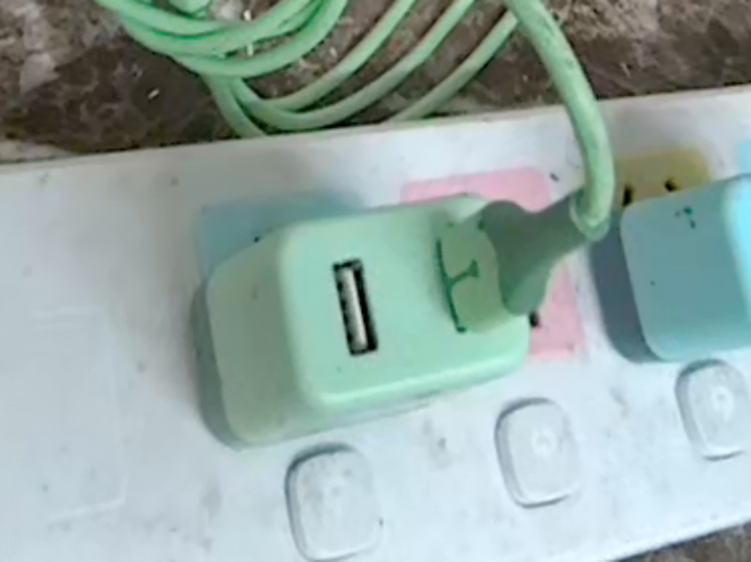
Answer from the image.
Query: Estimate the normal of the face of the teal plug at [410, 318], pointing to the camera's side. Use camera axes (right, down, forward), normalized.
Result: x=0.38, y=-0.15, z=-0.91
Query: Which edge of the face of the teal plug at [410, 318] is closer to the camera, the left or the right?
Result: the left edge
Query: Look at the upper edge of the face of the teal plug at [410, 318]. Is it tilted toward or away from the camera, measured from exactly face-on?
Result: away from the camera
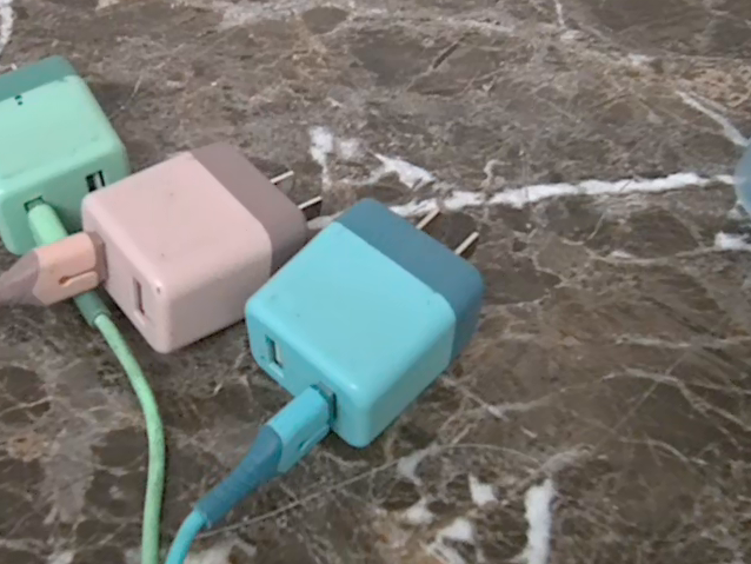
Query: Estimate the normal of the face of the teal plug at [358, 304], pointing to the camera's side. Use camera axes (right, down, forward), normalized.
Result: x=0.04, y=-0.60, z=-0.80
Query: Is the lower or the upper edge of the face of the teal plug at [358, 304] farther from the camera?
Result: the upper edge
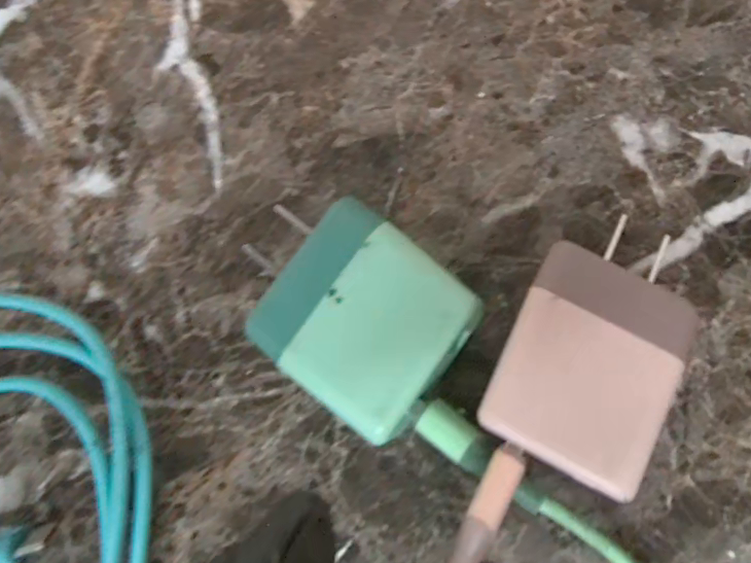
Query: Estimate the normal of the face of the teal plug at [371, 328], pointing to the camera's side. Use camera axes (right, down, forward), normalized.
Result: x=-0.23, y=-0.03, z=-0.97
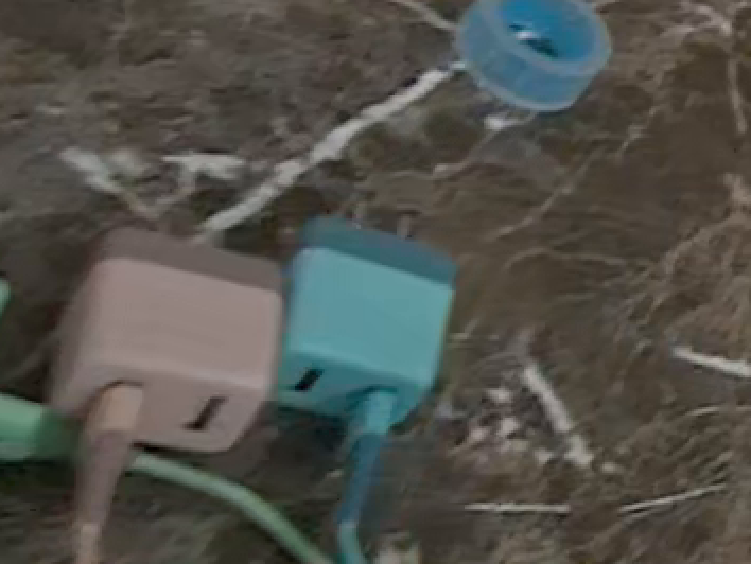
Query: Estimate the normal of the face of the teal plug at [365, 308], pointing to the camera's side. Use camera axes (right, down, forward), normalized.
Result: x=0.41, y=-0.52, z=-0.75
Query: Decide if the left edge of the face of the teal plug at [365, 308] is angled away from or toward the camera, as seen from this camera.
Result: toward the camera
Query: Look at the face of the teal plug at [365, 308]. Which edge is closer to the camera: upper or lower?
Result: the lower edge
